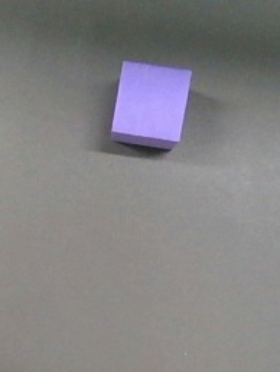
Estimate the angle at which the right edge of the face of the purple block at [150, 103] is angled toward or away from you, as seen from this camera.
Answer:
4 degrees away
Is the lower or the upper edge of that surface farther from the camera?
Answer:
upper
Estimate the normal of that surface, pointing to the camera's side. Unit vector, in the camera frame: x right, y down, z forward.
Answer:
(0.05, -0.08, -1.00)
